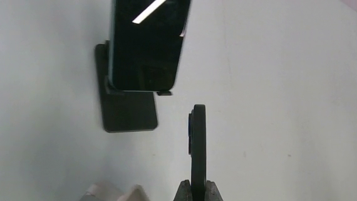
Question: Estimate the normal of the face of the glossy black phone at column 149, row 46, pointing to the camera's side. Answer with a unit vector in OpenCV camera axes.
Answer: [0.35, 0.46, -0.82]

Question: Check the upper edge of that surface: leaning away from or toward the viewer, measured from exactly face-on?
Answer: toward the viewer

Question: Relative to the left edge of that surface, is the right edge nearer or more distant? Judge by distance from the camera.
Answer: more distant

